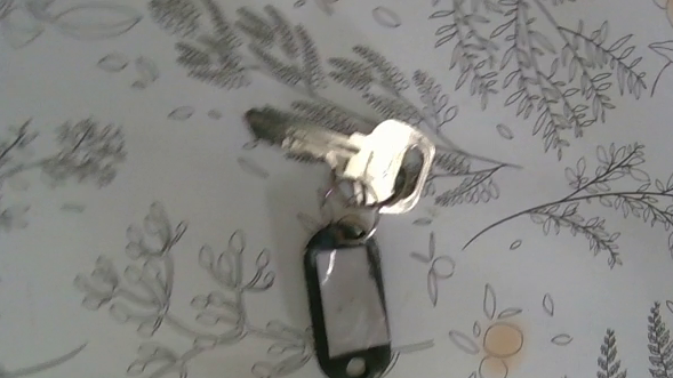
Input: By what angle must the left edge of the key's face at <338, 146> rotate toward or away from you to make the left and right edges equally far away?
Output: Turn it 4 deg away from me
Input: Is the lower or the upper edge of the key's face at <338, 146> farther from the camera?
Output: Upper
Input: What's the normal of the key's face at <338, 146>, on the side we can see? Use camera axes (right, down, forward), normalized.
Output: (0.06, -0.09, -0.99)
